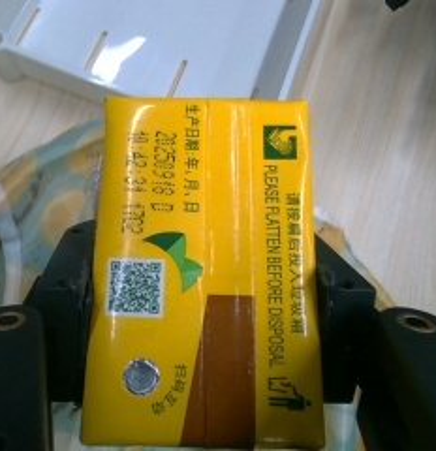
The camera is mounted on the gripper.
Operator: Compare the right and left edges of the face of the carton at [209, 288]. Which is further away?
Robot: Right.
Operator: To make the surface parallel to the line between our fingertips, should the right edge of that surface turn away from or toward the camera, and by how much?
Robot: Turn it 1 deg toward the camera.
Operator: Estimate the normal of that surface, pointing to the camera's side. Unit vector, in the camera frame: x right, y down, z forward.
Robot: x=0.17, y=-0.25, z=-0.95
